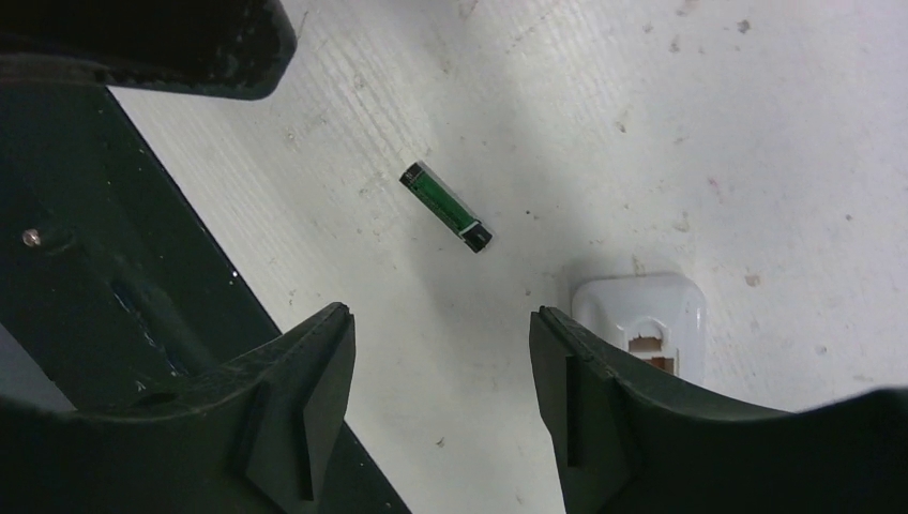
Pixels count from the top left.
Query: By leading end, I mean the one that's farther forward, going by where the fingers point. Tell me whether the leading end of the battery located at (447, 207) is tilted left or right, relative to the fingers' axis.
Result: left
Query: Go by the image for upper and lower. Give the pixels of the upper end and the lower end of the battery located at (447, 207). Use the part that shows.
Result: (408, 168) and (485, 246)
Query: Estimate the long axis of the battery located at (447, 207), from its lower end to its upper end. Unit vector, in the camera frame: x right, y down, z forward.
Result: x=-0.70, y=-0.70, z=-0.12
